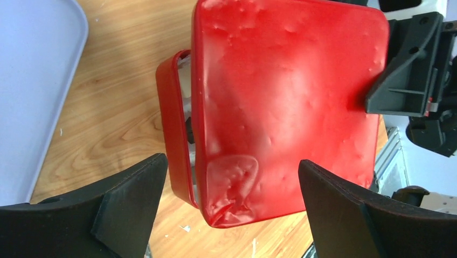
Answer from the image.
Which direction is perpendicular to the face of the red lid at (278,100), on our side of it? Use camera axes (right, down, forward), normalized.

(0.34, 0.13, -0.93)

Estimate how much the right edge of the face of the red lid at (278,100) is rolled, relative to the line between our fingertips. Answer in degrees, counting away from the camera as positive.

21

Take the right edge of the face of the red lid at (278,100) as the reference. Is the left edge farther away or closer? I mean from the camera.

Closer

